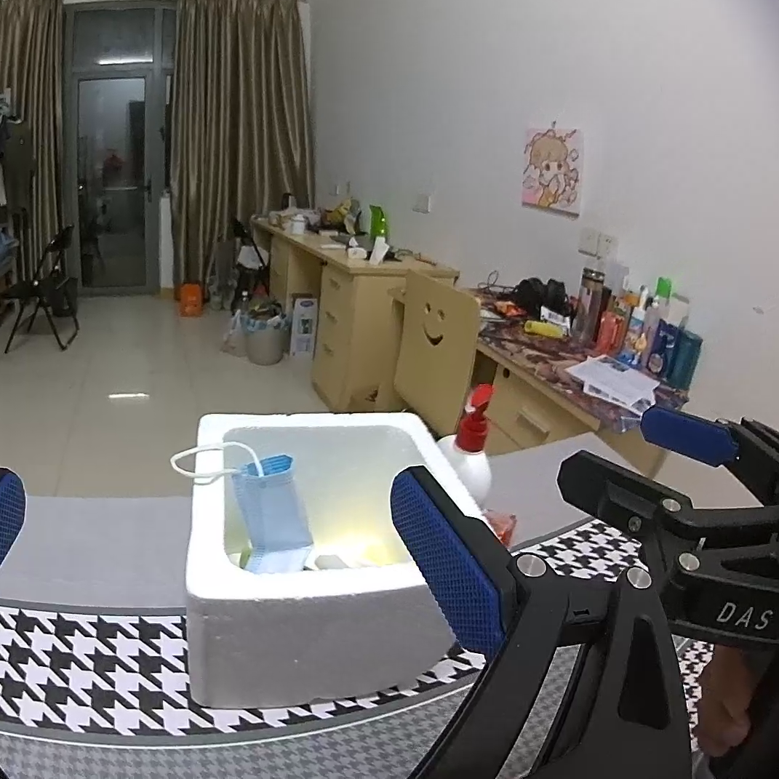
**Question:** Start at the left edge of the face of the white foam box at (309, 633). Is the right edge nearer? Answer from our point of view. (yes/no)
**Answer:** No

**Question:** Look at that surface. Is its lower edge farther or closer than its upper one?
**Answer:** Farther

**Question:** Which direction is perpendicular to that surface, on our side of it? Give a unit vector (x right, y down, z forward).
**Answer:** (0.34, 0.48, -0.81)

